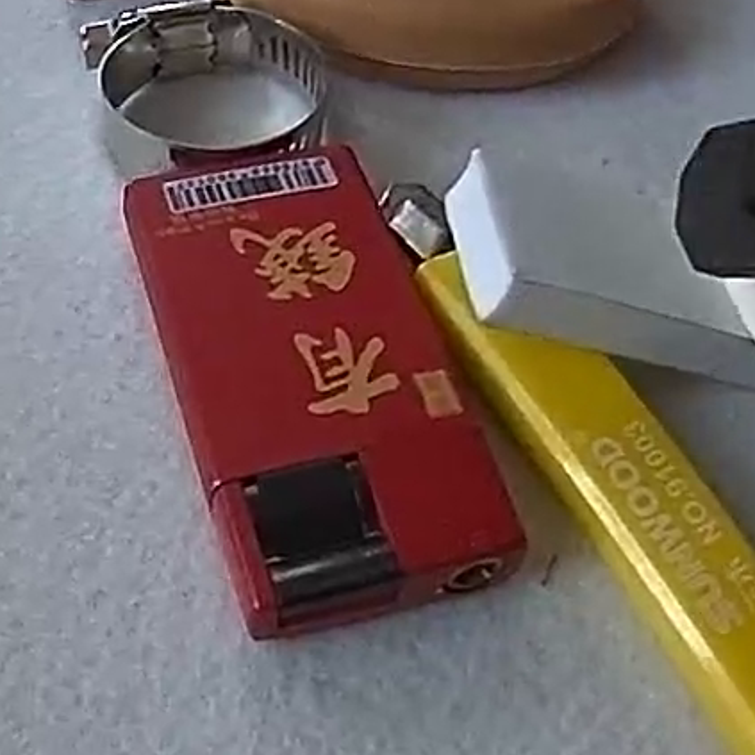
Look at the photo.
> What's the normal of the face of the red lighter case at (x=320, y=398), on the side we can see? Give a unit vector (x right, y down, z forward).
x=0.12, y=-0.58, z=-0.81
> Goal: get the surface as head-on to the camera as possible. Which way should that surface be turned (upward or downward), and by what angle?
turn it down by 34°
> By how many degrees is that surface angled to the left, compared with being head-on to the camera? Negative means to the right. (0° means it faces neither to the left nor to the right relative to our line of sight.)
-5
